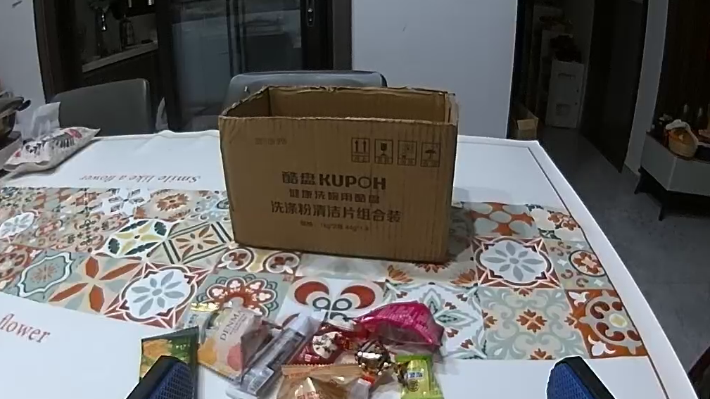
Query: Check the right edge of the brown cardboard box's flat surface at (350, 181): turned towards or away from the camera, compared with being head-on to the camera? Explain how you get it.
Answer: Normal (right, down, forward): [-0.18, 0.46, -0.87]
Result: towards the camera
